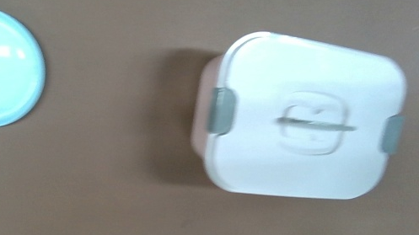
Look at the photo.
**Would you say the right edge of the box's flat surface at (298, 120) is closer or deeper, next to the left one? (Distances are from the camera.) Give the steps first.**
Normal (right, down, forward): (0.39, 0.11, -0.91)
Result: Deeper.

